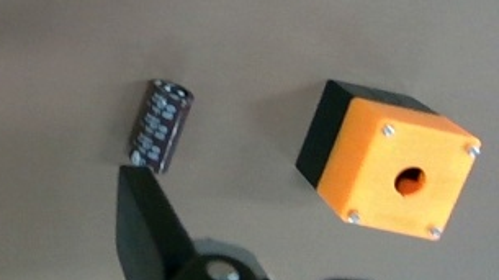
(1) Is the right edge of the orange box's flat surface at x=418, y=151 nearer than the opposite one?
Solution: no
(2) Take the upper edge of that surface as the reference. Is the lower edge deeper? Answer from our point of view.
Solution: yes
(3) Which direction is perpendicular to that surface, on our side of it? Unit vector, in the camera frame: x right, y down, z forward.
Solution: x=0.36, y=0.45, z=-0.82
